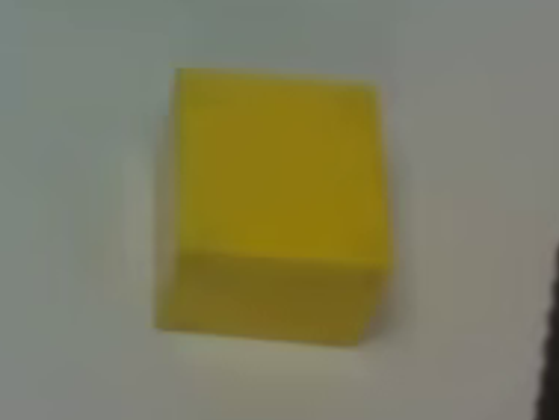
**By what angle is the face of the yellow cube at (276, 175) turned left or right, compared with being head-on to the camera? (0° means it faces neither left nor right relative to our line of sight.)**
Right by 9 degrees

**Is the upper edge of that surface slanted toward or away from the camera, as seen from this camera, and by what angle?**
Away by 25 degrees

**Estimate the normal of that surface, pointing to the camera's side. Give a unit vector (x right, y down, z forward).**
x=0.15, y=-0.40, z=-0.90

